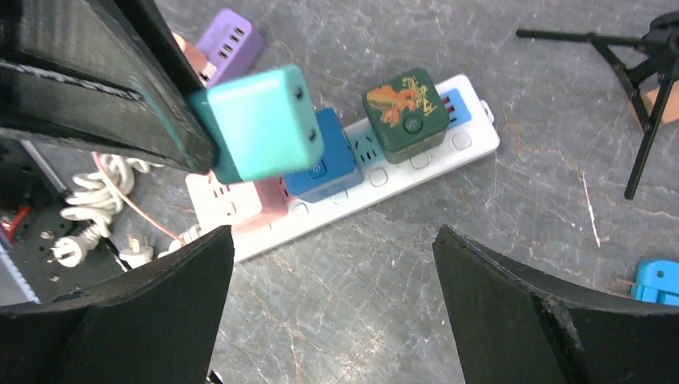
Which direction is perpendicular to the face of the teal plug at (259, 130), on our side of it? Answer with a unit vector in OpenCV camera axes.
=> [-0.15, 0.41, -0.90]
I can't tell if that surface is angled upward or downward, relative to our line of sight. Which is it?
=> downward
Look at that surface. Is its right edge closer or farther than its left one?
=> closer
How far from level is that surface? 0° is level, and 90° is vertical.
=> 30°
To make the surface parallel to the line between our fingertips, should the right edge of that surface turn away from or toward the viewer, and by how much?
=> turn it 9° away from the viewer
